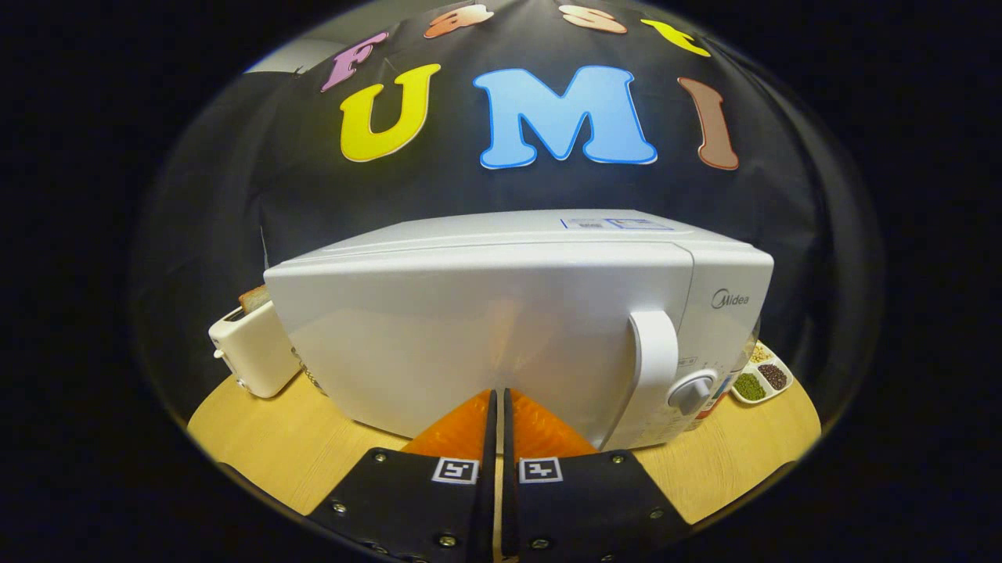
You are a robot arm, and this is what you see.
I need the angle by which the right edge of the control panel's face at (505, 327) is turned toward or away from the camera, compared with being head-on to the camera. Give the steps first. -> Normal (right, down, forward): (-0.17, 0.37, -0.91)
Result: Toward by 10°.
